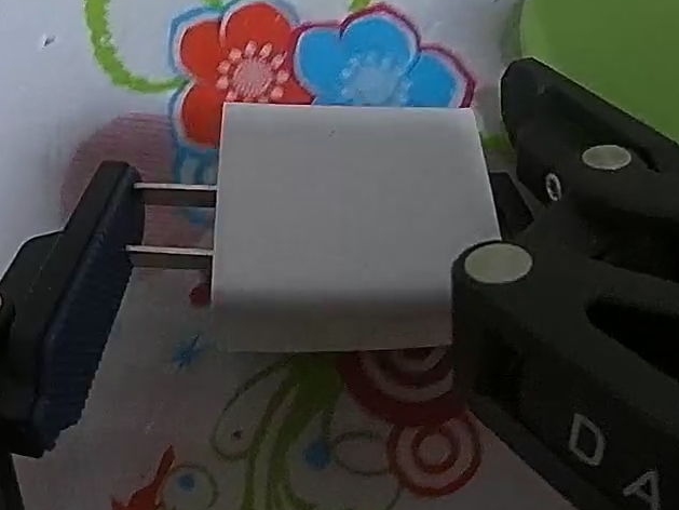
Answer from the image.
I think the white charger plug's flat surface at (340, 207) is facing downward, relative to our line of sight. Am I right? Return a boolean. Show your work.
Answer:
Normal (right, down, forward): [0.08, -0.32, -0.94]
Result: False
